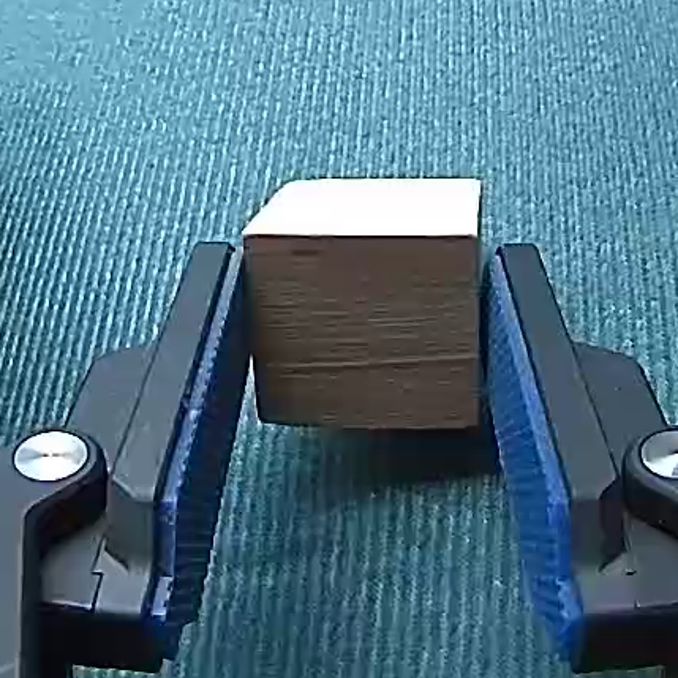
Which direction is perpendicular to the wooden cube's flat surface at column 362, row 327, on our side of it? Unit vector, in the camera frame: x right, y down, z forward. x=-0.16, y=0.46, z=-0.88
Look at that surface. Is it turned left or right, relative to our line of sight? left
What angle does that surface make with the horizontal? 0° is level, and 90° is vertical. 51 deg
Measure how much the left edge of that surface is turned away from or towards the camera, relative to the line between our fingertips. 7 deg away from the camera
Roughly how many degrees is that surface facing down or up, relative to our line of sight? 27 deg down
